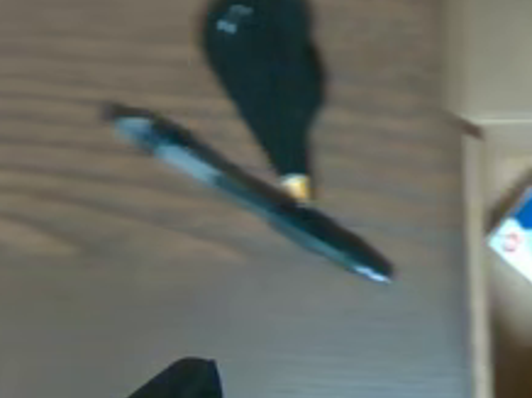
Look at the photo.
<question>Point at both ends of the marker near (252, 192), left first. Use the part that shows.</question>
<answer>(107, 104) and (390, 276)</answer>
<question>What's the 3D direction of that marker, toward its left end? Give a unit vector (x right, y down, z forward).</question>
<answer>[-0.82, -0.51, 0.25]</answer>
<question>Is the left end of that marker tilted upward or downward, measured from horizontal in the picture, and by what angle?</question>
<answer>31° up</answer>
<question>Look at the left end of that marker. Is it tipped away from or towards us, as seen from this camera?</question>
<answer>away</answer>
